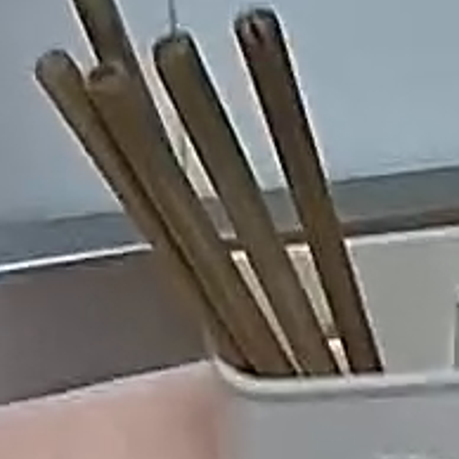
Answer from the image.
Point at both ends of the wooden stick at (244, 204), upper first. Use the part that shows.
(165, 34) and (322, 375)

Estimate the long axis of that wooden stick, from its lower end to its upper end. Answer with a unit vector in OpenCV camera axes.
[-0.30, -0.63, -0.71]

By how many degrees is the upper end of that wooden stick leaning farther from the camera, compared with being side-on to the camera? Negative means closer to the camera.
-46

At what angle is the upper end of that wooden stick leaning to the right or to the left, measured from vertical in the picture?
To the left by 25 degrees.

